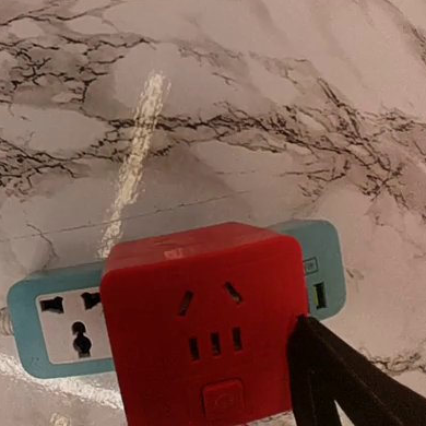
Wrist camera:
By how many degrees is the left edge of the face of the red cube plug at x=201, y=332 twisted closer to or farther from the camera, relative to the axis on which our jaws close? farther from the camera by 1°
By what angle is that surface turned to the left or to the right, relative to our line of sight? to the right by 10°
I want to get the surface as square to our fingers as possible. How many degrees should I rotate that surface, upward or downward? turn it downward by 32°
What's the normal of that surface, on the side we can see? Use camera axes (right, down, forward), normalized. [0.20, 0.03, -0.98]
